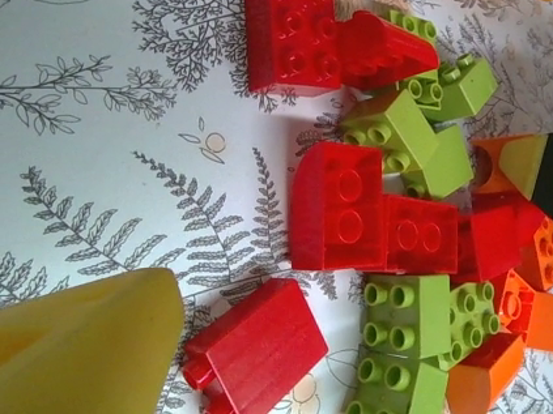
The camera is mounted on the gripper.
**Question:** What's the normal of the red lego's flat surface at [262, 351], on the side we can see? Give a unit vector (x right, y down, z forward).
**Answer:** (0.53, -0.05, -0.85)

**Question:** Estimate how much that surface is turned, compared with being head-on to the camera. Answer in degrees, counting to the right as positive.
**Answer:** 32

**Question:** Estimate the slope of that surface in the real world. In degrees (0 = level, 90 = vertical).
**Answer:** 1 deg.

